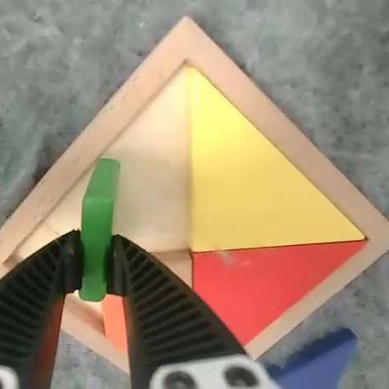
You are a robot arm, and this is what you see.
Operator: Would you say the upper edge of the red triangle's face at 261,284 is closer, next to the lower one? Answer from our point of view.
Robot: Yes.
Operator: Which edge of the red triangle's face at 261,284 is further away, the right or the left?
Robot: Right.
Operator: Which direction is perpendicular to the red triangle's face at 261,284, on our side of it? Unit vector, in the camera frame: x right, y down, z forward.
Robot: x=0.23, y=0.35, z=-0.91
